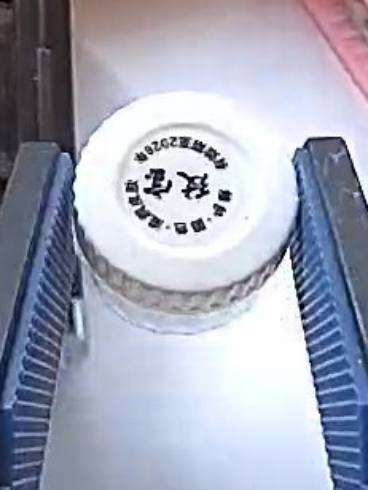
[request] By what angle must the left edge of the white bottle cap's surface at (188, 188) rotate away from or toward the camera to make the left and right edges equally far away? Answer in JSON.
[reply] {"turn": "away", "degrees": 3}
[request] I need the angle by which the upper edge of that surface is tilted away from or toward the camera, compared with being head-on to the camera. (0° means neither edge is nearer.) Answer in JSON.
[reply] {"direction": "away", "degrees": 22}
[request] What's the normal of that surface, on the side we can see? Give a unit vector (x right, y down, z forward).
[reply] x=0.04, y=-0.33, z=-0.94
